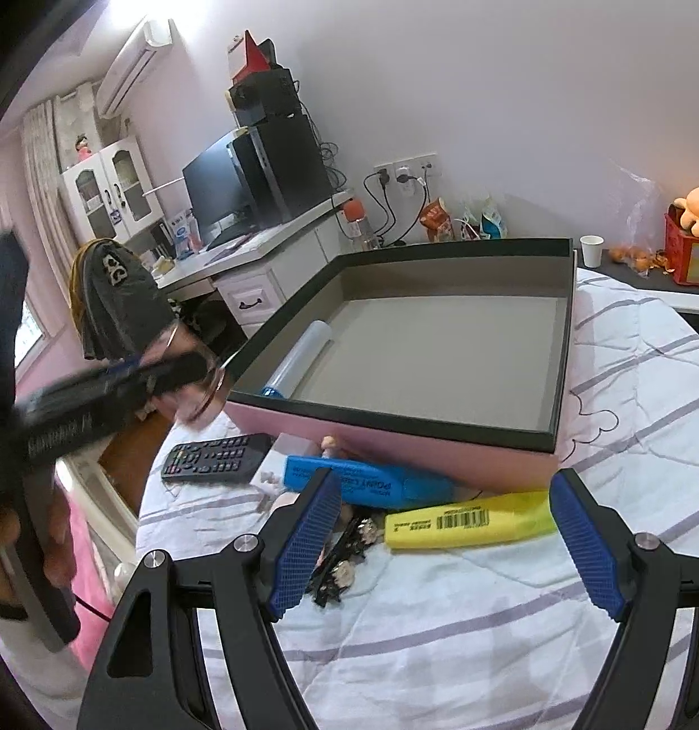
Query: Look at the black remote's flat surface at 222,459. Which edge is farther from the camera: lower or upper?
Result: the upper edge
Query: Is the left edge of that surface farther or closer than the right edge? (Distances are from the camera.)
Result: farther
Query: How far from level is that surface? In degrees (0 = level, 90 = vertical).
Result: 1 deg
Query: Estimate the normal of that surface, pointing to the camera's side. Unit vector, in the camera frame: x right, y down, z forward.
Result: x=-0.38, y=-0.75, z=-0.54
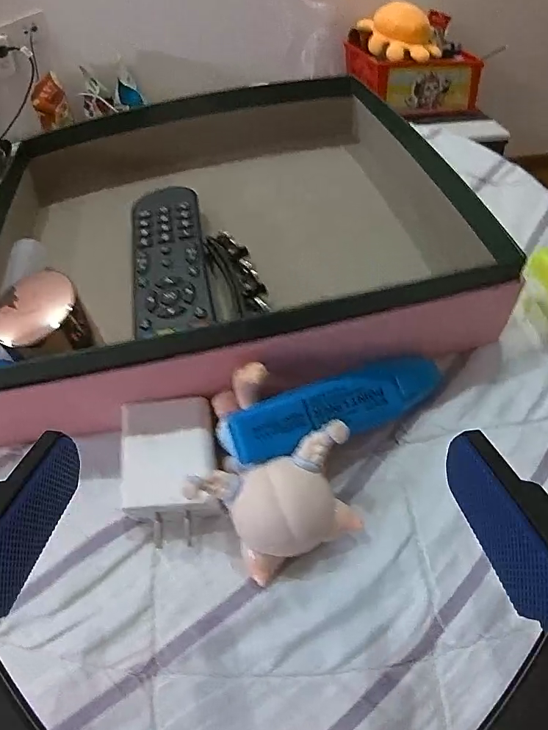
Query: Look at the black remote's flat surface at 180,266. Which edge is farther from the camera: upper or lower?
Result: the upper edge
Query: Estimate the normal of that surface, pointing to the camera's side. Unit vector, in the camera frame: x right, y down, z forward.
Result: x=-0.06, y=-0.50, z=-0.87
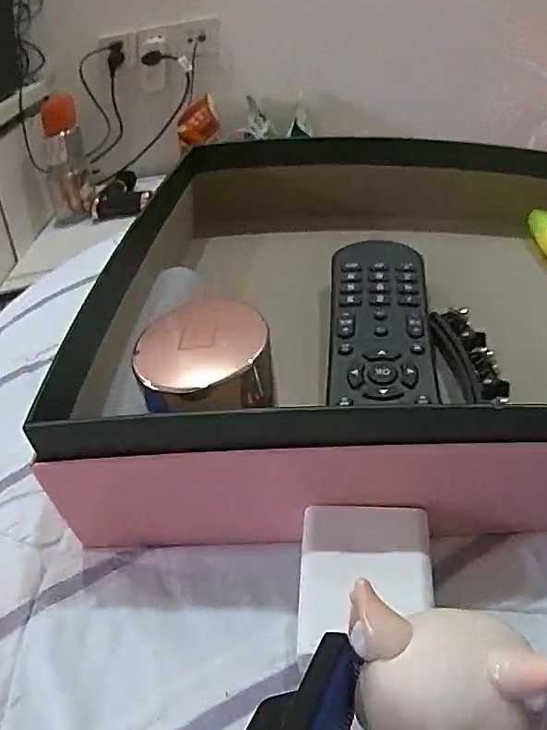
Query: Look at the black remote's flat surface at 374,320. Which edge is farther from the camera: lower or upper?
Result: the upper edge
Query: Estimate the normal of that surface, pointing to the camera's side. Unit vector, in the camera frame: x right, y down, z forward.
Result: x=-0.12, y=-0.71, z=-0.69
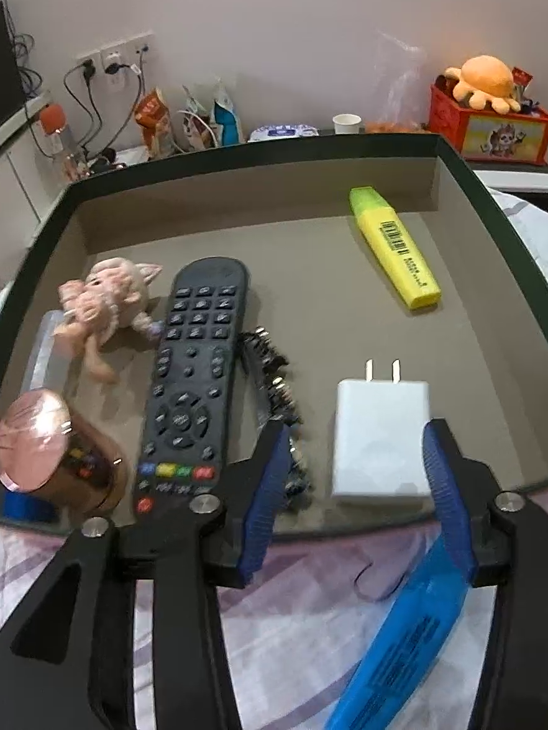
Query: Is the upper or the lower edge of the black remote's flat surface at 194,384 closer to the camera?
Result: the lower edge
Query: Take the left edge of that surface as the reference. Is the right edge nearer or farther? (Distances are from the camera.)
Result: nearer
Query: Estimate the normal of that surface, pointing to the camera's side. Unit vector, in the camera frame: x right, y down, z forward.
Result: x=-0.15, y=-0.46, z=-0.88
